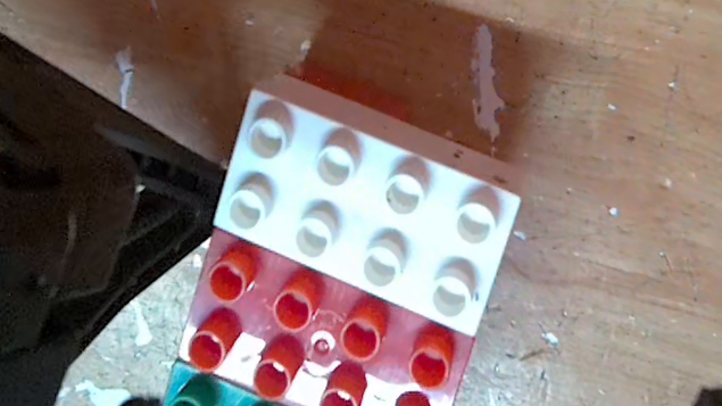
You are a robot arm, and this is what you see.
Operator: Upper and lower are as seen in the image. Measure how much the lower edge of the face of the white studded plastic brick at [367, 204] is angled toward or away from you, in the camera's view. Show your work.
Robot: Normal (right, down, forward): [-0.17, 0.25, -0.95]
Result: Away by 15 degrees.
